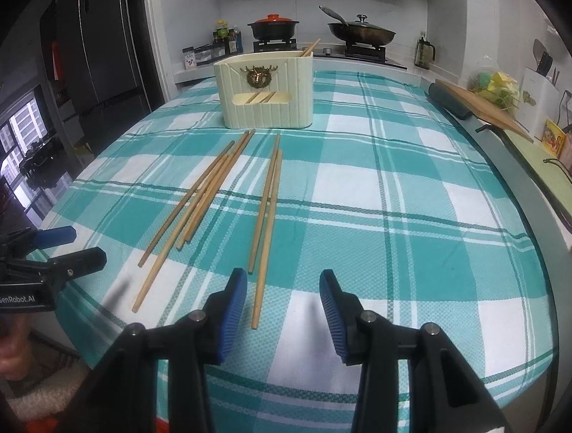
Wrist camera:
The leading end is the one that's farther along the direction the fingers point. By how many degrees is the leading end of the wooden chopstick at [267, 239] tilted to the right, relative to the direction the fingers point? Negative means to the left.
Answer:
5
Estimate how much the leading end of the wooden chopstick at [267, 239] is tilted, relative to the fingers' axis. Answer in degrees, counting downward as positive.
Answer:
-32
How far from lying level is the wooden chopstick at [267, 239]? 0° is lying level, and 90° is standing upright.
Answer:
1°
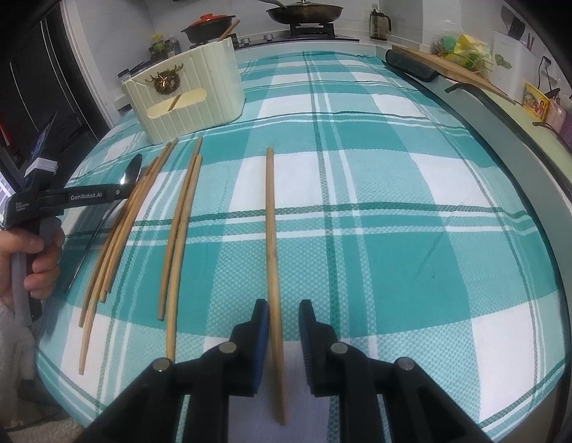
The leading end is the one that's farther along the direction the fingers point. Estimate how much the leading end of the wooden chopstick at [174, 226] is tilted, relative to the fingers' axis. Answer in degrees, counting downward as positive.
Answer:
-43
